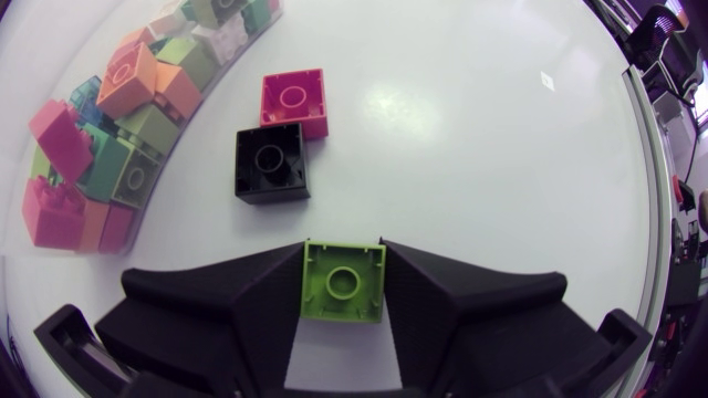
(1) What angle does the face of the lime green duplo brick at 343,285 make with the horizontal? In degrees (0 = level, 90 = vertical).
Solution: 3 degrees
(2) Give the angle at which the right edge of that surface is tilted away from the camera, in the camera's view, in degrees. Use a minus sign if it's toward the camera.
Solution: 0
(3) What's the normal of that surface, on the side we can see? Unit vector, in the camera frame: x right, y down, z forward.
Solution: x=0.04, y=-0.18, z=-0.98
